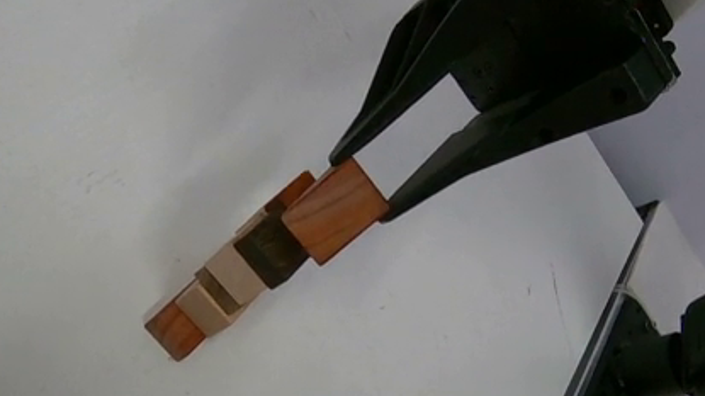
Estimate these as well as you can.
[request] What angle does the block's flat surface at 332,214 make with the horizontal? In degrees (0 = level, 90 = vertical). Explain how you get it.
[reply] Normal (right, down, forward): [0.12, 0.04, -0.99]
Up: [0.62, -0.42, -0.66]
Result: 44 degrees.
